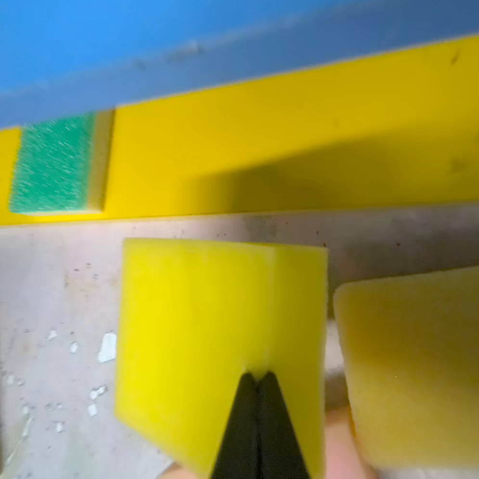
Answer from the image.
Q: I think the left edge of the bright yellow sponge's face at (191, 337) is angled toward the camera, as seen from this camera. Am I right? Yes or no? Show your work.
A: Normal (right, down, forward): x=-0.69, y=-0.05, z=-0.72
Result: no
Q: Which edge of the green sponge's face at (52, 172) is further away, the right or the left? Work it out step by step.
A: Normal (right, down, forward): x=-0.37, y=-0.08, z=-0.93
Result: left
